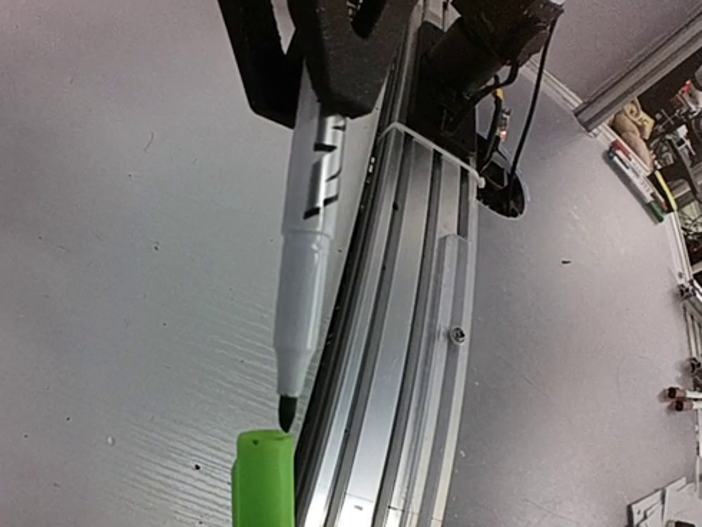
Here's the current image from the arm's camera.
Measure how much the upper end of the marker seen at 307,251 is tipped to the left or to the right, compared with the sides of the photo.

7° right

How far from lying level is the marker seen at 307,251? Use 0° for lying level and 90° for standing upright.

22°

